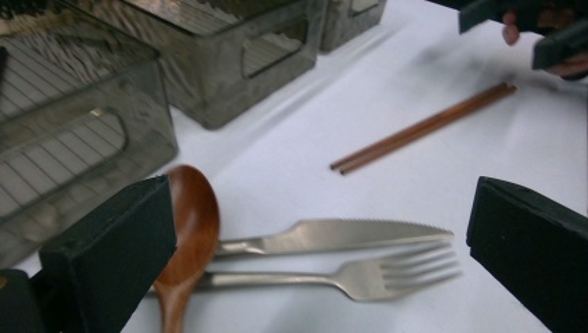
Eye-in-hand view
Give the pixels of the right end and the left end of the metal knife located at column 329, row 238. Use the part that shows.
column 451, row 226 and column 215, row 248
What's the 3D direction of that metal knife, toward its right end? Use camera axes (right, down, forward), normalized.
[0.99, -0.05, 0.16]
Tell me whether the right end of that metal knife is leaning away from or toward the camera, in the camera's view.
away from the camera
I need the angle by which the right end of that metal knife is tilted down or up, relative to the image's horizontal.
5° up
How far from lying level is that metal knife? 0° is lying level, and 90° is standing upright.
1°
